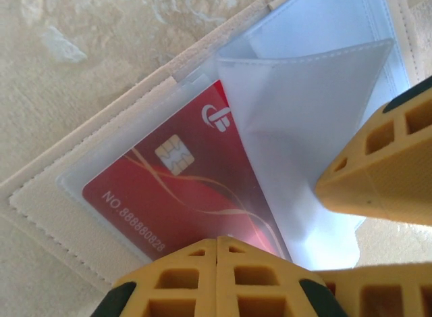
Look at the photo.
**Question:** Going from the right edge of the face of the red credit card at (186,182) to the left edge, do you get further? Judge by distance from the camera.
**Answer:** Nope

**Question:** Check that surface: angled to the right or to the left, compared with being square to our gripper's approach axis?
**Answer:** Right

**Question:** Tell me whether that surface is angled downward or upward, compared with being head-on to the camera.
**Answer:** Down

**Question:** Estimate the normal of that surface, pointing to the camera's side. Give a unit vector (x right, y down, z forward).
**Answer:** (0.29, 0.18, -0.94)

